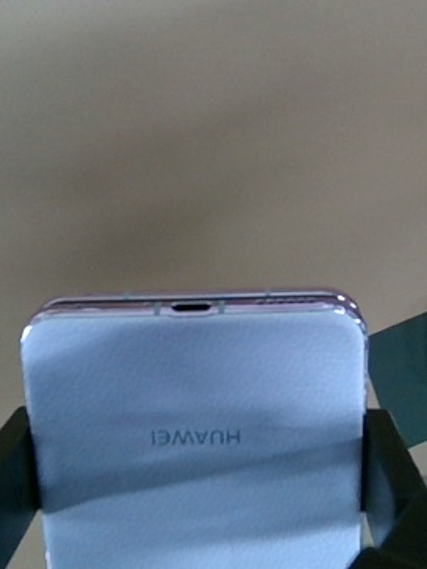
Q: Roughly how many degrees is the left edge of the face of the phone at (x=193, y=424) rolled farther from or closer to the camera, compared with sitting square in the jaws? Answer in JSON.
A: {"direction": "closer", "degrees": 2}
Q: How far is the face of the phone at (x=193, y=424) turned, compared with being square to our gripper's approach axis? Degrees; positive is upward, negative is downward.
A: -7
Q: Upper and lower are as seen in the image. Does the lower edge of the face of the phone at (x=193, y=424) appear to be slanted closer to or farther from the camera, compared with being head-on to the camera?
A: farther
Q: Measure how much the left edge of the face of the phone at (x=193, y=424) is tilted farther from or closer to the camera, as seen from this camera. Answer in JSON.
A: {"direction": "farther", "degrees": 2}
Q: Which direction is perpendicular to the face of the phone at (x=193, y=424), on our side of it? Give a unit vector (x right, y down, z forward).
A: (-0.01, 0.34, -0.94)
